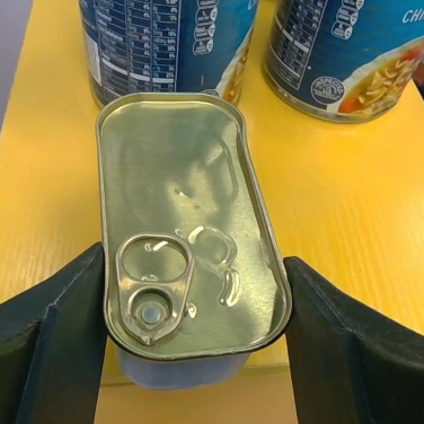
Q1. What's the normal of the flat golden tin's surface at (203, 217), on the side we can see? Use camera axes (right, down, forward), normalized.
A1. (0.08, -0.58, -0.81)

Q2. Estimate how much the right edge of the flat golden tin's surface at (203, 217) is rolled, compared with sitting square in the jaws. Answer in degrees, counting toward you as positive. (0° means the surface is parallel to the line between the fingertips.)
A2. -3

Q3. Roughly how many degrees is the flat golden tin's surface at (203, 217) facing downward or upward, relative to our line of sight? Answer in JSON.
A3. {"direction": "up", "degrees": 35}

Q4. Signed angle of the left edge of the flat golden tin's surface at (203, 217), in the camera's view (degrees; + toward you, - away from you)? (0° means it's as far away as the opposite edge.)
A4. 4

